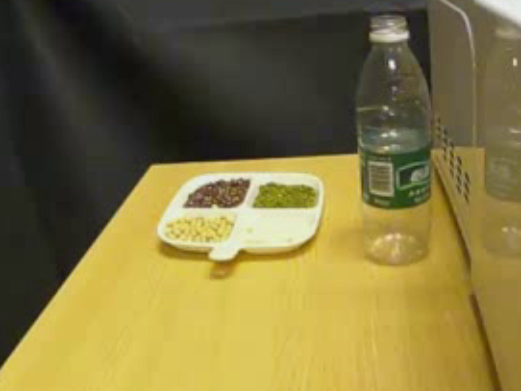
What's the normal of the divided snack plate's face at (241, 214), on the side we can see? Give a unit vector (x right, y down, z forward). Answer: x=-0.06, y=-0.88, z=-0.46
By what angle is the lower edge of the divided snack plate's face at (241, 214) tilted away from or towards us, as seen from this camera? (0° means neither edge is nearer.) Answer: towards by 60°
